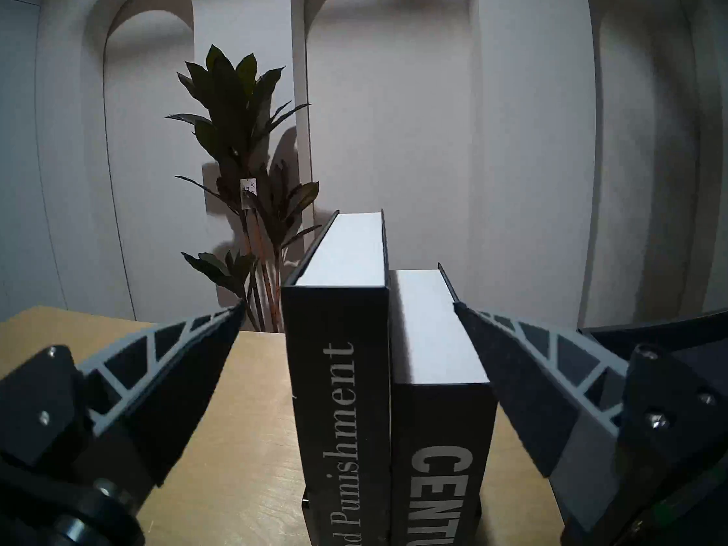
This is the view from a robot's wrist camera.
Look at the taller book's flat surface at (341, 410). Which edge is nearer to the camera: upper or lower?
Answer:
the upper edge
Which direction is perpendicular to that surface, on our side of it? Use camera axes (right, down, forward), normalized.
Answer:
x=-0.06, y=0.36, z=-0.93
